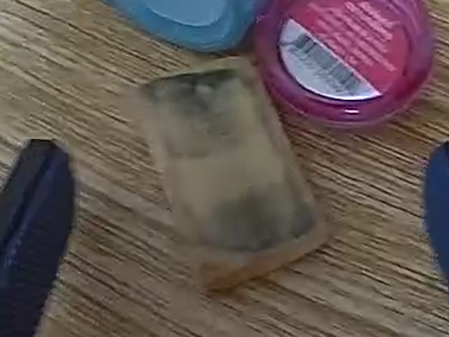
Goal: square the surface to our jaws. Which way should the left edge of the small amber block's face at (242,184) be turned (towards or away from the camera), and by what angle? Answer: Turn it 1° away from the camera.
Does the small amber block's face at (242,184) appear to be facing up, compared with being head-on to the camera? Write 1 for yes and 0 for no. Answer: 1
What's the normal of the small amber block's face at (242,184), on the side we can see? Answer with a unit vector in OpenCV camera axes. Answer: (-0.01, -0.40, -0.92)
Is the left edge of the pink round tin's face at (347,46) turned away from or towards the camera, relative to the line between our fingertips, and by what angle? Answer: 2° away.
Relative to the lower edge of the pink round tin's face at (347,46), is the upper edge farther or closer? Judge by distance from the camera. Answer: Farther.
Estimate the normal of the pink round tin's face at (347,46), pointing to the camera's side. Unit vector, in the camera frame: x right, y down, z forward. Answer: (-0.06, -0.41, -0.91)
